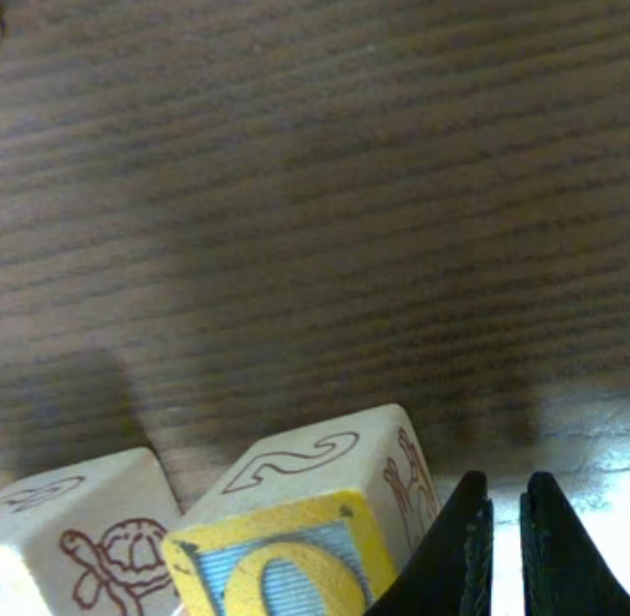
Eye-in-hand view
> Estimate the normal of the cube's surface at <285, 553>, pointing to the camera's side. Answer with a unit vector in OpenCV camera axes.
x=-0.32, y=0.13, z=-0.94
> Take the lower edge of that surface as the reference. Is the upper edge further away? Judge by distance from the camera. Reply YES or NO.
NO
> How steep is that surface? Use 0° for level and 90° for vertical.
4 degrees.
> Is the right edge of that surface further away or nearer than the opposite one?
Nearer.
